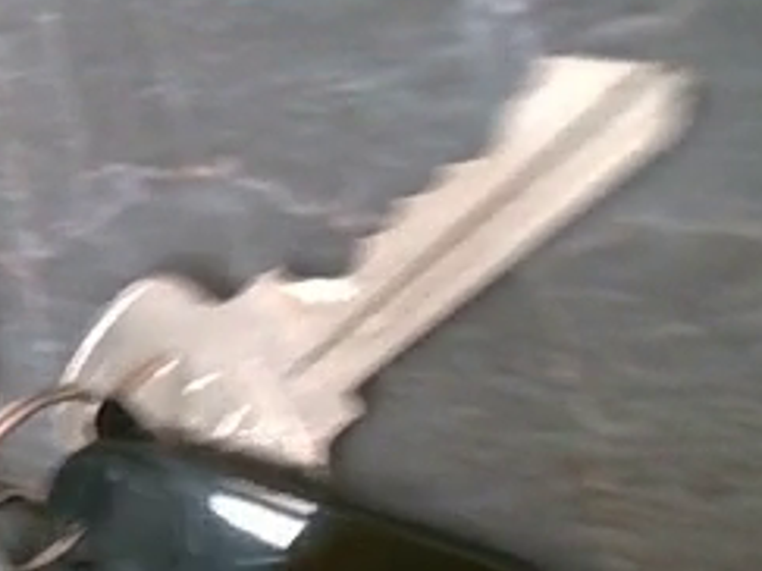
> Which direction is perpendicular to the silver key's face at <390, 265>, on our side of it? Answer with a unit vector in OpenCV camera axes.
x=-0.48, y=0.05, z=-0.88
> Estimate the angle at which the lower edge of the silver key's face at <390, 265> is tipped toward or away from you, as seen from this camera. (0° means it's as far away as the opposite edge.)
away from me by 3 degrees
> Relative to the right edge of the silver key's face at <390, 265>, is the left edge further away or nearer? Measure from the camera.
further away
